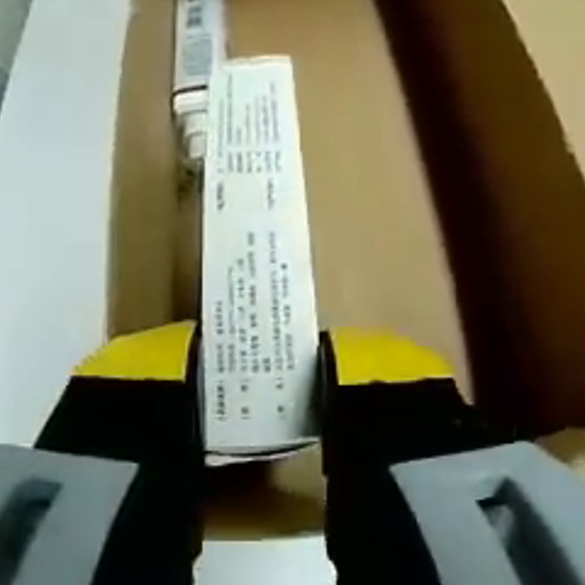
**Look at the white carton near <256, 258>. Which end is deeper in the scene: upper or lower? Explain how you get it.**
Ends: lower <264, 456>; upper <249, 57>
Axis, upper to lower (right, down, forward): x=0.06, y=0.97, z=-0.25
Result: upper

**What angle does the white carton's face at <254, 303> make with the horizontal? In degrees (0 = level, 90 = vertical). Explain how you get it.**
Normal (right, down, forward): x=0.09, y=-0.24, z=-0.97
Up: x=-0.04, y=-0.24, z=-0.97
Result: 8 degrees

